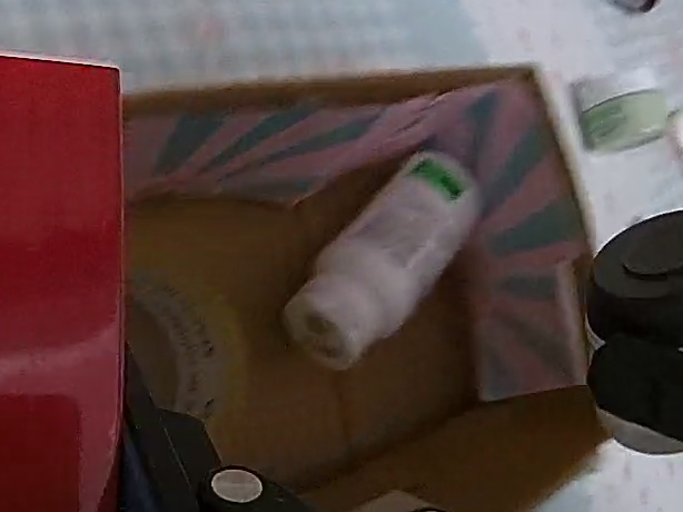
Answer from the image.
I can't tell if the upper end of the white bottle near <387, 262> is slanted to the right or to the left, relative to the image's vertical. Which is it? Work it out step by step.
Ends: upper <458, 163>; lower <310, 357>
Result: Right
